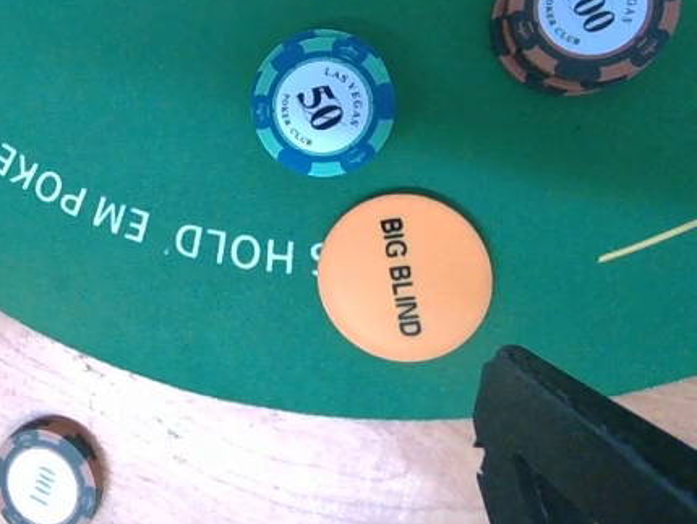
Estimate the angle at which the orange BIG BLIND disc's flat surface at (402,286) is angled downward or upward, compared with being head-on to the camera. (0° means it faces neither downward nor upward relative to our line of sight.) 10 deg downward
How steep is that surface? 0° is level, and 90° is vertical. 2 deg
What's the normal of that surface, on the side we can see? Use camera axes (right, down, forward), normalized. [0.00, 0.14, -0.99]
